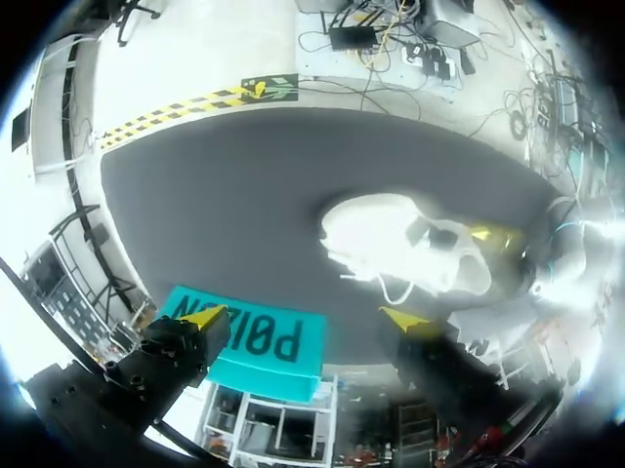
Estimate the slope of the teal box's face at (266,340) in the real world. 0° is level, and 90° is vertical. 88 degrees
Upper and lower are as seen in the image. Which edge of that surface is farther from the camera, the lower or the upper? Upper
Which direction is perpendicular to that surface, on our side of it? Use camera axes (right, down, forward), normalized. x=0.09, y=-0.84, z=-0.54
